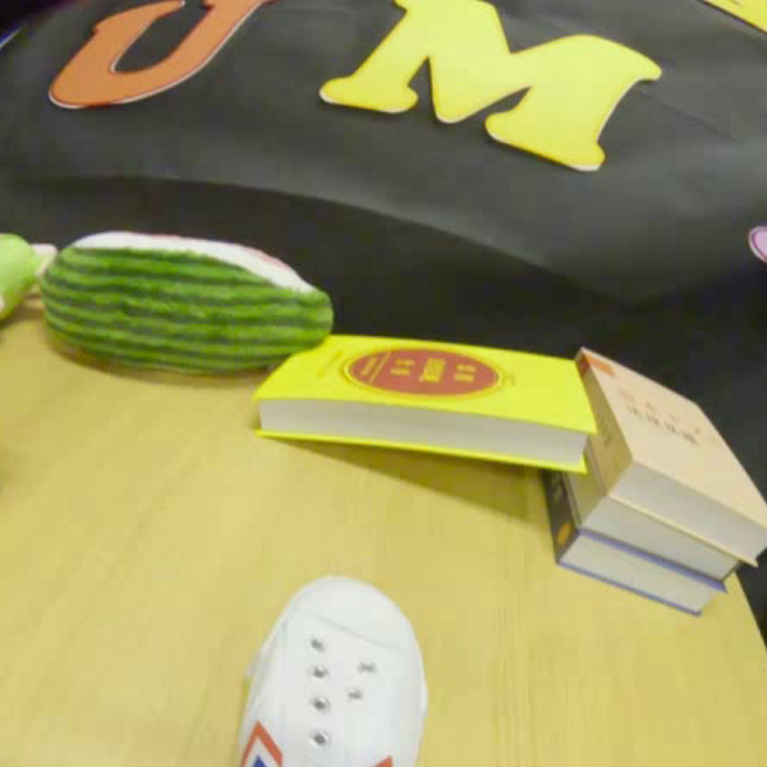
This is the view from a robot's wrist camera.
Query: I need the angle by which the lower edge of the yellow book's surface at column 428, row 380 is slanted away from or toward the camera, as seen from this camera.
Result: toward the camera by 66 deg
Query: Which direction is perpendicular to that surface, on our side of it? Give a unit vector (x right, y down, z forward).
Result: x=-0.01, y=-0.91, z=-0.42
